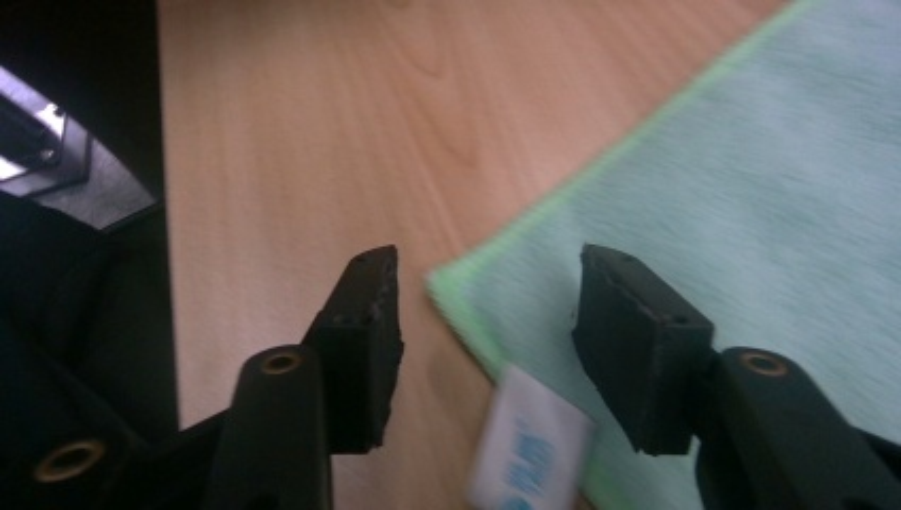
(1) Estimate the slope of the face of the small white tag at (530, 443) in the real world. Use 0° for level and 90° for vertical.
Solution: 0°
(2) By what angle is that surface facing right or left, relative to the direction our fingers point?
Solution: Left by 11°
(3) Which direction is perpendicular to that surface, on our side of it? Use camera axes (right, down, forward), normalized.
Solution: x=-0.14, y=-0.40, z=-0.90
